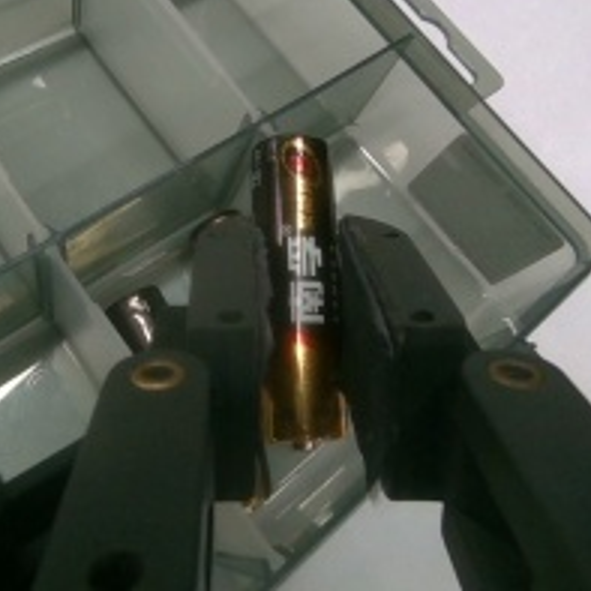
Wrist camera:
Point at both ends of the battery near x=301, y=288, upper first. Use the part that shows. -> x=292, y=135 and x=311, y=448
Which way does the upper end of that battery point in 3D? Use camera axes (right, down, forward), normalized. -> (-0.06, -1.00, 0.07)
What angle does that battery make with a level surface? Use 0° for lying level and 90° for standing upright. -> 13 degrees
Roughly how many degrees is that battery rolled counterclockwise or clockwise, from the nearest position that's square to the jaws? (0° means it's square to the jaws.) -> 3 degrees counterclockwise
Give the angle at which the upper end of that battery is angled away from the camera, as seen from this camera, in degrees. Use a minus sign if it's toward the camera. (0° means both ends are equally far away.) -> 5
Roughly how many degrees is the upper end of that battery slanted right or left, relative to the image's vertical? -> 3 degrees left
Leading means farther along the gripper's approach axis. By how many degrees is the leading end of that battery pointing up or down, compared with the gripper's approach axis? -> 63 degrees up
